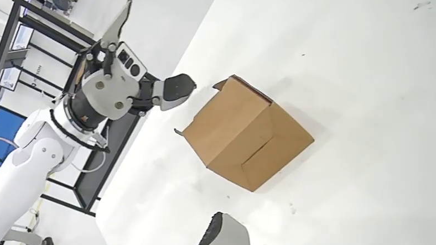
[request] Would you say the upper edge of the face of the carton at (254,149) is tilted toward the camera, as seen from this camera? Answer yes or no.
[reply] Yes.
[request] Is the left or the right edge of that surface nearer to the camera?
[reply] The left edge.
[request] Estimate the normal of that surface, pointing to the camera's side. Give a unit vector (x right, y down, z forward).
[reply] (0.36, 0.40, -0.84)
